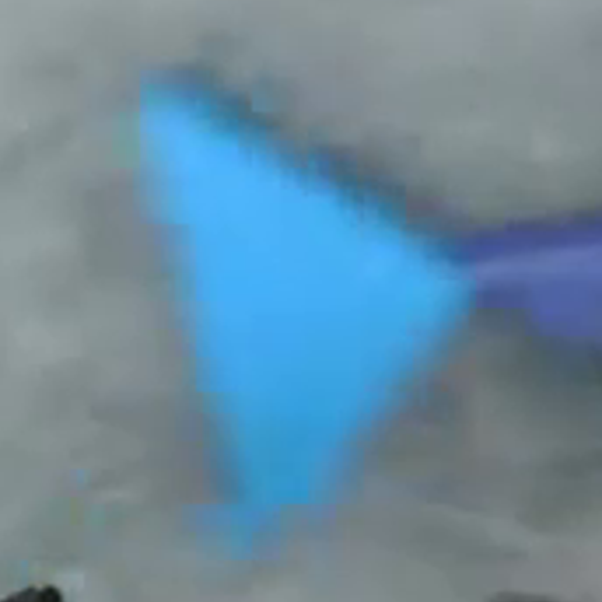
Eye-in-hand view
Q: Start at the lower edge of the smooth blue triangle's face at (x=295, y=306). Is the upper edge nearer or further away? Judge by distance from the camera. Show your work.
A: Normal (right, down, forward): (-0.03, 0.45, -0.89)
Result: Nearer.
